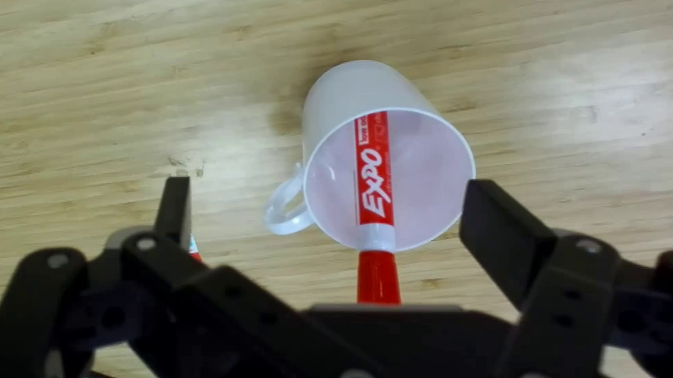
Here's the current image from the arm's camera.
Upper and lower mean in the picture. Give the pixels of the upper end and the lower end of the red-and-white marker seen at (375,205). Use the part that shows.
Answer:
(371,112) and (379,304)
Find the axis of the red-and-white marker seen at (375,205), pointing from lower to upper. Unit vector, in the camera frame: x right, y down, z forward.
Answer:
(0.00, -0.96, 0.29)
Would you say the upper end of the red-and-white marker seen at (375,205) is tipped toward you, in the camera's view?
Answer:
No.
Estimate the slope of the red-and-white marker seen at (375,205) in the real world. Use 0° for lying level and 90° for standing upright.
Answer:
48°.
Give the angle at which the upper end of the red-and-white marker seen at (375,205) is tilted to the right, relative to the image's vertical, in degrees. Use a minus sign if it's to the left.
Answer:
-3
